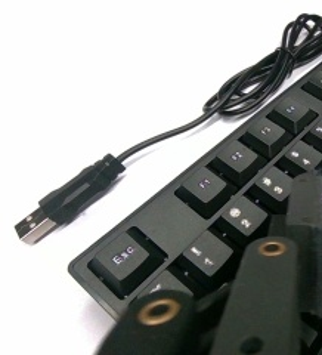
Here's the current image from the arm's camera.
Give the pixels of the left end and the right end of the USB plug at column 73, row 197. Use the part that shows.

column 21, row 239 and column 116, row 160

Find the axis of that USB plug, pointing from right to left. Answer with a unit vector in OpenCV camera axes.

[-0.70, 0.71, -0.13]

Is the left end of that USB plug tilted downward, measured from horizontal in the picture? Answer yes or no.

yes

